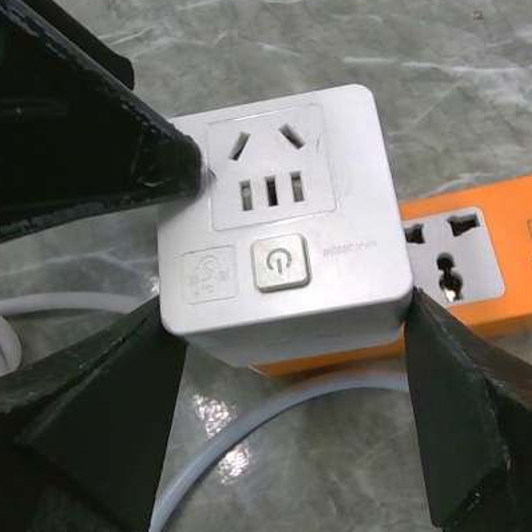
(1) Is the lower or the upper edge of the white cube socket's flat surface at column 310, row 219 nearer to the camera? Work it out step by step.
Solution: Normal (right, down, forward): (-0.24, -0.25, -0.94)
Result: lower
